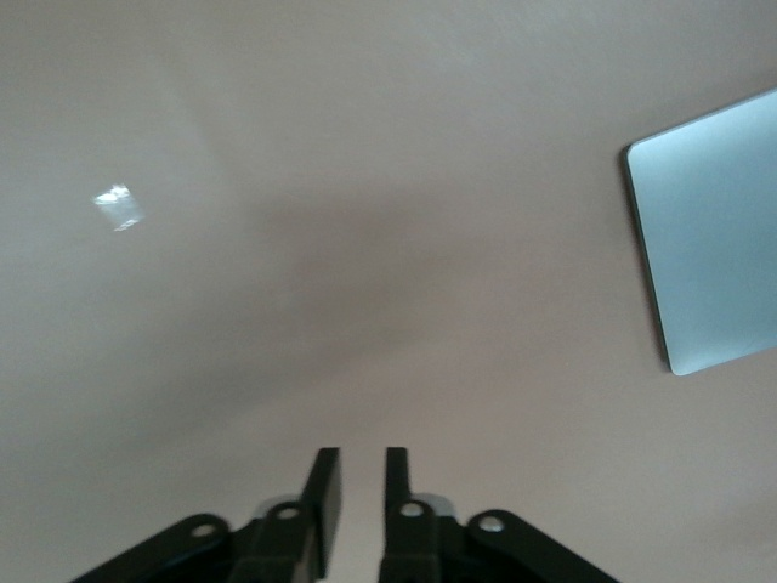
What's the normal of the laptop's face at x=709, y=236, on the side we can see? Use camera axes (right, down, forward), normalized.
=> [0.00, 0.33, -0.94]
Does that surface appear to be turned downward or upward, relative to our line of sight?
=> down
